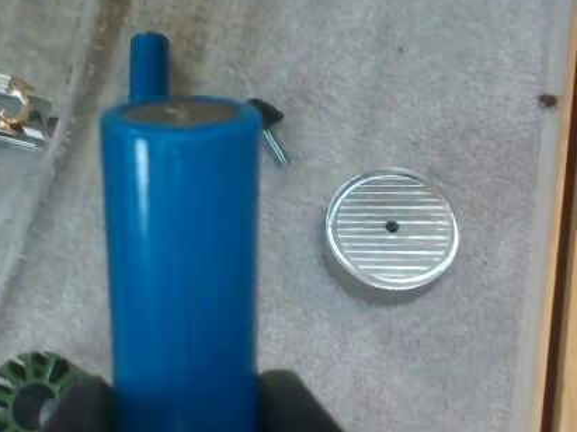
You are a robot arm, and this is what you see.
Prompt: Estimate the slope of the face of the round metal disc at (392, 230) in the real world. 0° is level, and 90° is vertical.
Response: 0 degrees

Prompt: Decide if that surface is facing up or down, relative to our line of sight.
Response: Up

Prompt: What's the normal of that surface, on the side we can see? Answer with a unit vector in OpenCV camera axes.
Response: (0.03, -0.29, -0.96)

